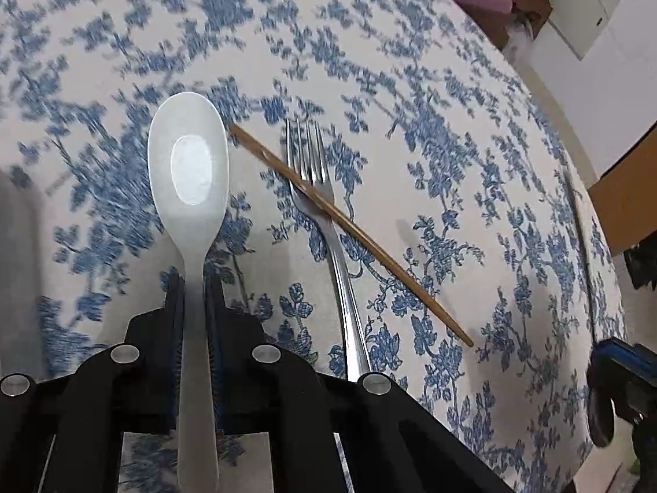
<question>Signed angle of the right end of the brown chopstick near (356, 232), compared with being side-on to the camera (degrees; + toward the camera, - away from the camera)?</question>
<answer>-7</answer>
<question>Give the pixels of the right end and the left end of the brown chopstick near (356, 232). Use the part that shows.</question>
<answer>(473, 346) and (228, 125)</answer>
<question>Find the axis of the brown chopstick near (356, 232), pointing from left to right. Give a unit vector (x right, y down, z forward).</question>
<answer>[0.75, 0.66, 0.07]</answer>
